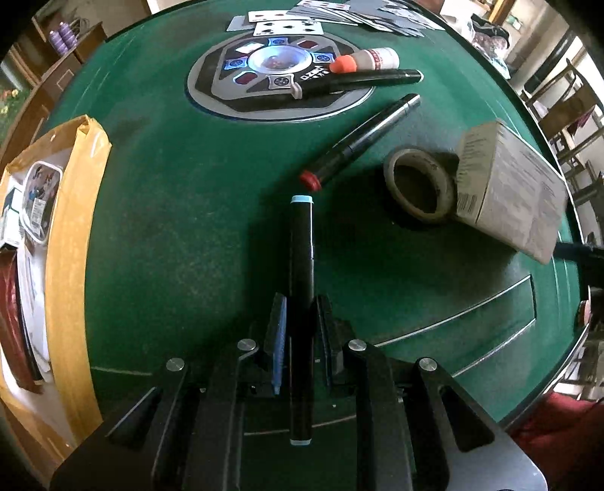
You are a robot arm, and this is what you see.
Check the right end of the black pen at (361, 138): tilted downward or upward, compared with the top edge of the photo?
Up

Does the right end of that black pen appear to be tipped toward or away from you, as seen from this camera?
Away

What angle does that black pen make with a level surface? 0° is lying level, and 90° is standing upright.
2 deg

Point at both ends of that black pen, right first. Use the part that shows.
(418, 94) and (305, 186)

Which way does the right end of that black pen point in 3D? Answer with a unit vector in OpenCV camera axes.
(0.69, -0.69, 0.22)

